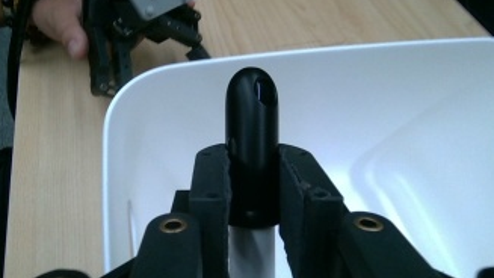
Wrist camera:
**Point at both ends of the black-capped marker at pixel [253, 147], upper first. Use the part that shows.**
[249, 67] and [256, 227]

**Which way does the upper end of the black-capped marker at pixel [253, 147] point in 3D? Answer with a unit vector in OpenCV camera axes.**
(-0.04, -0.99, 0.12)

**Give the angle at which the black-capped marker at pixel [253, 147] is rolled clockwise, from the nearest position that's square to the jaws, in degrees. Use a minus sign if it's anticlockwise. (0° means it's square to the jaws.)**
-2

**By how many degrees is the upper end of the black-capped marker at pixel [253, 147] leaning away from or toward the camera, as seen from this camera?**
6° away

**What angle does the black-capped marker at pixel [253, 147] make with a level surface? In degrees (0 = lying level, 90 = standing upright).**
26°

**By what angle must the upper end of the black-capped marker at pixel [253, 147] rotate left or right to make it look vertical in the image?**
Turn it 2° right

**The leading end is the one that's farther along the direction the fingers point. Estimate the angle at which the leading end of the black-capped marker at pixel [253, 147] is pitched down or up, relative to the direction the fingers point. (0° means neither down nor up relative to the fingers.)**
67° up

